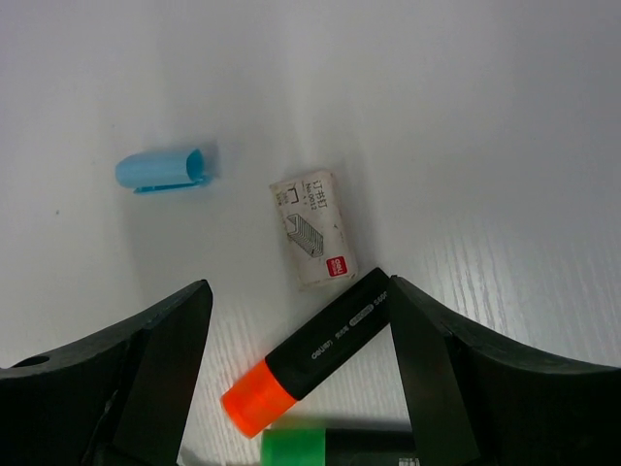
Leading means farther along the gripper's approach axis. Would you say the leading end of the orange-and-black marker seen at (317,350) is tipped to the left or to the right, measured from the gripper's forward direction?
To the right.
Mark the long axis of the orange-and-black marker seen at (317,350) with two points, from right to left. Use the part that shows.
(392,282) and (235,423)
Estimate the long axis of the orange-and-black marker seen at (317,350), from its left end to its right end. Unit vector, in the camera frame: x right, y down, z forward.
x=0.73, y=-0.68, z=-0.04
